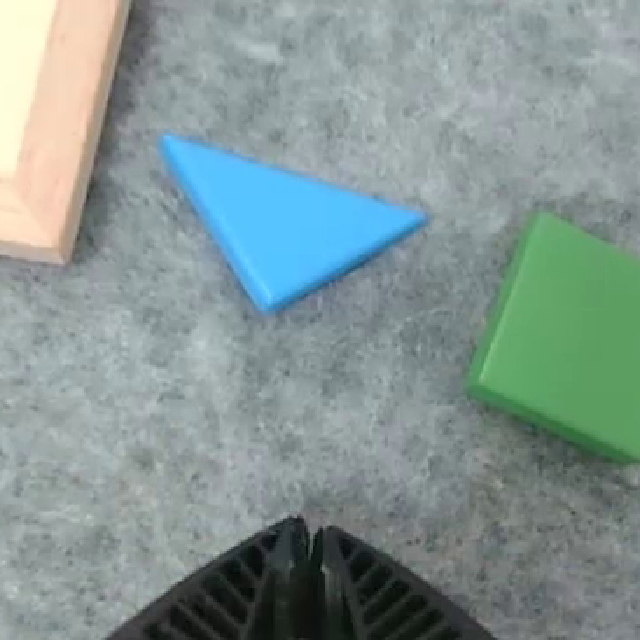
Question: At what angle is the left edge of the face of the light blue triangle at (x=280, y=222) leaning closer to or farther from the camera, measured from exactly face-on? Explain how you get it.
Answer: Normal (right, down, forward): (0.16, -0.25, -0.95)
Result: 7° closer to the camera

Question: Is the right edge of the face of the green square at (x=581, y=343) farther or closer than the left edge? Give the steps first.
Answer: Normal (right, down, forward): (0.14, -0.24, -0.96)
Result: farther

